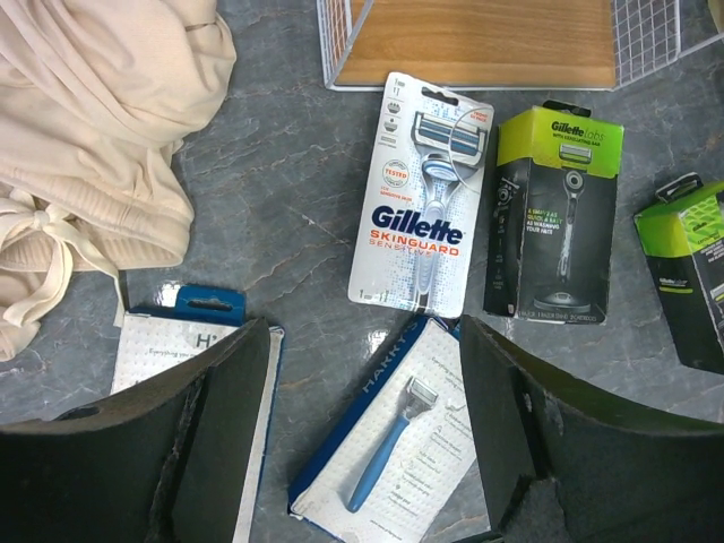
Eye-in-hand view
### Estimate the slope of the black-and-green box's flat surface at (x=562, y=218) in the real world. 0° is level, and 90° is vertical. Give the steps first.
Normal (right, down, forward): [0.26, 0.03, -0.97]
Up: [0.26, 0.02, -0.97]
Result: 0 deg

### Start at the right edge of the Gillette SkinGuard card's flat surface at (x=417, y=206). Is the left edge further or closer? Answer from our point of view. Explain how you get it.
Normal (right, down, forward): [0.27, -0.01, -0.96]
Result: closer

